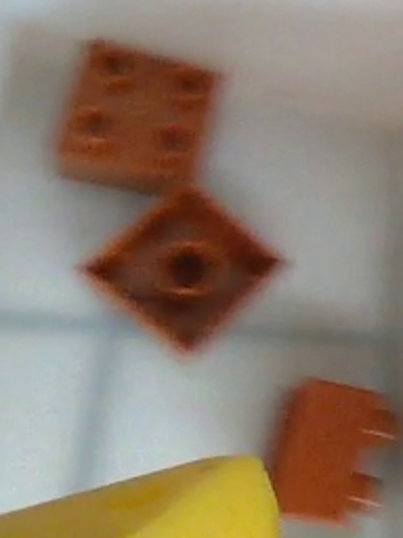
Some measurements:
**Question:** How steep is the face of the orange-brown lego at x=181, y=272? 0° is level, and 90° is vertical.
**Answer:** 7°

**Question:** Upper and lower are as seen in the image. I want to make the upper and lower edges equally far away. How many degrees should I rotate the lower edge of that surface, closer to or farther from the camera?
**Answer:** turn it 7° farther from the camera

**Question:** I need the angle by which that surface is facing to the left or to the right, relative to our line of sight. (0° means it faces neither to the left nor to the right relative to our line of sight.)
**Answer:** 7° right

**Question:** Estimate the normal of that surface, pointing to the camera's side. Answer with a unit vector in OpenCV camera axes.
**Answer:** [0.15, -0.13, -0.98]

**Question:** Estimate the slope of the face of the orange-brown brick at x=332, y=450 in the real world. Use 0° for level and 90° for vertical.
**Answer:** 3°

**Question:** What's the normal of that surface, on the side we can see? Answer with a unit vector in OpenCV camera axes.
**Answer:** [0.01, -0.20, -0.98]

